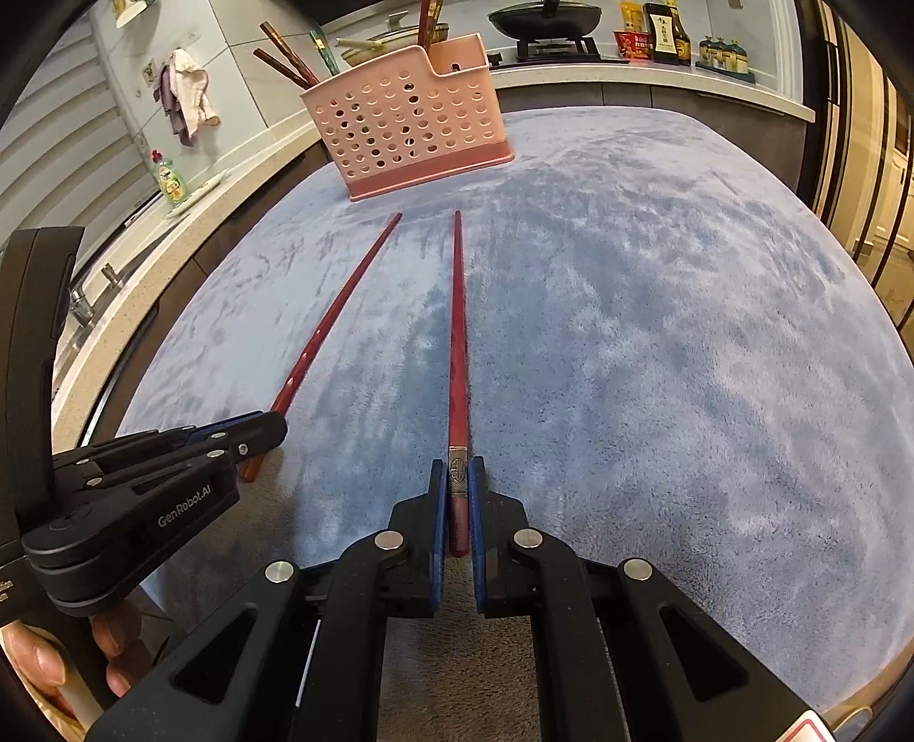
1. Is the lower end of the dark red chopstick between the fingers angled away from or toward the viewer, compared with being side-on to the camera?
toward the viewer
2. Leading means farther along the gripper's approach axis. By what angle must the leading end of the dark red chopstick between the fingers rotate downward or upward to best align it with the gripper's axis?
turn it downward by 37 degrees
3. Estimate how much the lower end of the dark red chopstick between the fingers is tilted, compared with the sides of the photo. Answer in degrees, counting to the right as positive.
0
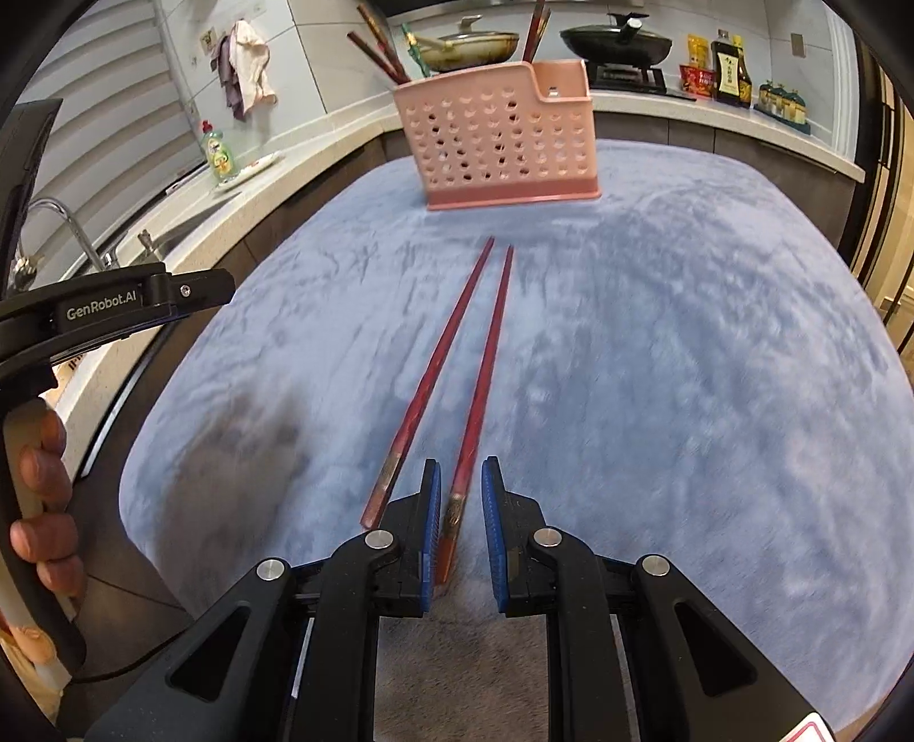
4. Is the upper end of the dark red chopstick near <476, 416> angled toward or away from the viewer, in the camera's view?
away from the viewer
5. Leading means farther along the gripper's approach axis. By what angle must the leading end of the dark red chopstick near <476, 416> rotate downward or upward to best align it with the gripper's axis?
turn it downward by 38 degrees
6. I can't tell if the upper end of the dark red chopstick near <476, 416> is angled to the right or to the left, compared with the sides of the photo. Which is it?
to the right
